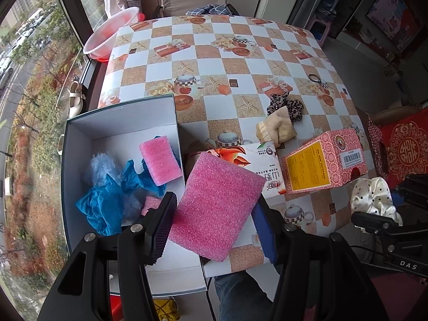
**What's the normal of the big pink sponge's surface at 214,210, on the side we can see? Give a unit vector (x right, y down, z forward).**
[-0.06, -0.04, -1.00]

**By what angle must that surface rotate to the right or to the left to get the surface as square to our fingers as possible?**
turn it 5 degrees right

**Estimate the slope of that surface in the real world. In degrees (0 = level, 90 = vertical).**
15 degrees

